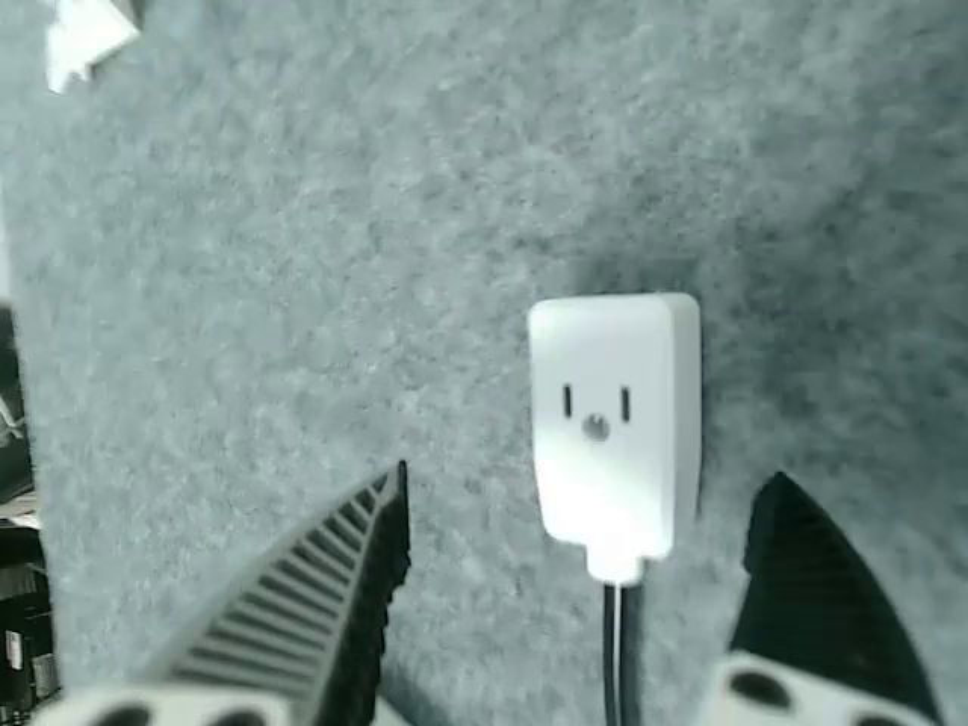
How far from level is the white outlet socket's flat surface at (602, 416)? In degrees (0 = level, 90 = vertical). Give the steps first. Normal (right, down, forward): (-0.56, 0.08, -0.82)
Up: (-0.56, 0.01, -0.83)
Result: 4°
